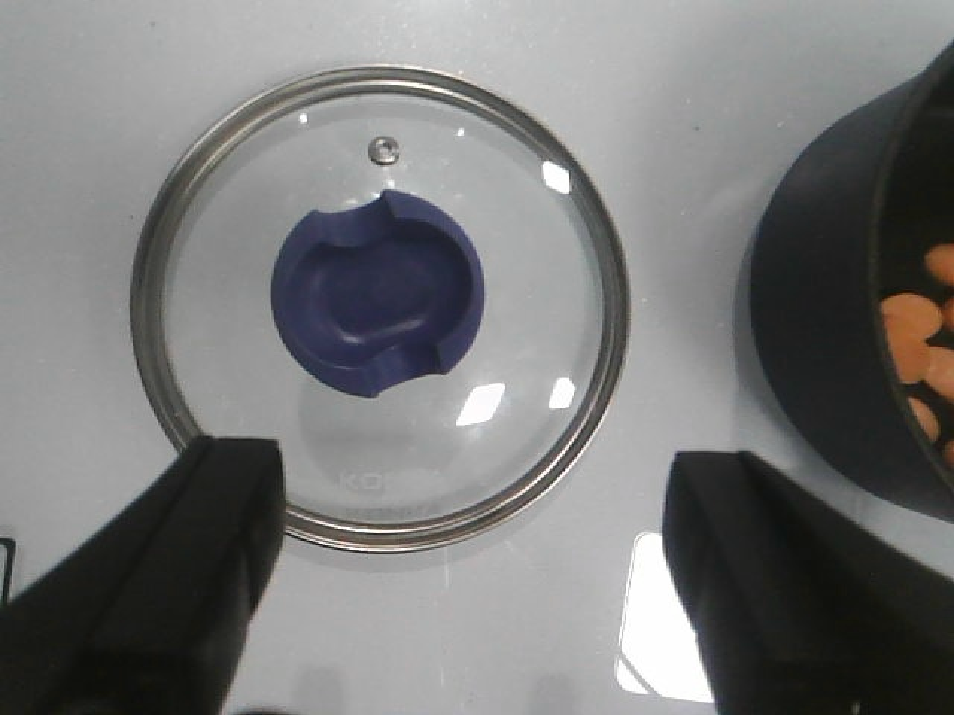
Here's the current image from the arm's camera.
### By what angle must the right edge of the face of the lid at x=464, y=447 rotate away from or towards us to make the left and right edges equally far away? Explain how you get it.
Normal (right, down, forward): [0.08, -0.01, -1.00]
Result: Turn it 4 degrees towards us

